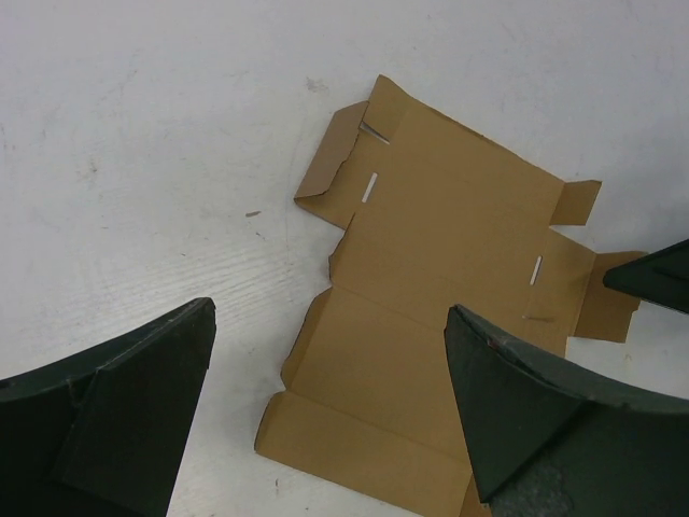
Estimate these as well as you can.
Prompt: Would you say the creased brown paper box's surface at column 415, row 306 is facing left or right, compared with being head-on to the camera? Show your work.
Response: Normal (right, down, forward): x=0.23, y=-0.15, z=-0.96
Result: Right.

